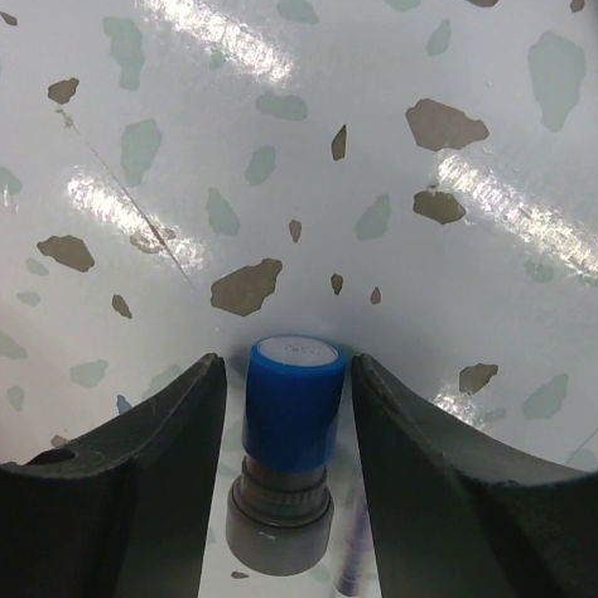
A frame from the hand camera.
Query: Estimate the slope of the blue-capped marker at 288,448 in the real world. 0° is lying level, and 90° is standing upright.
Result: 5 deg
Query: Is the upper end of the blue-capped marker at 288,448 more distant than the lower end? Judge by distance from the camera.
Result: no
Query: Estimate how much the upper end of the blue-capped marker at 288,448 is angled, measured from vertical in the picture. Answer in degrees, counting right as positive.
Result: 7
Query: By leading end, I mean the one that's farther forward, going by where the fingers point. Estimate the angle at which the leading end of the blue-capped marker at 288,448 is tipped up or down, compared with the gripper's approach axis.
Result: 53 deg up
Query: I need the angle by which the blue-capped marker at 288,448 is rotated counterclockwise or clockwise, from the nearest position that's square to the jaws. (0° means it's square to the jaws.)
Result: 8 deg clockwise
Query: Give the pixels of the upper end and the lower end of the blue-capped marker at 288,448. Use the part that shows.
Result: 303,336 and 272,574
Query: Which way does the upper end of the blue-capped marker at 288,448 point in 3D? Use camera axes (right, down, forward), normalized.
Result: [0.12, -0.97, -0.23]
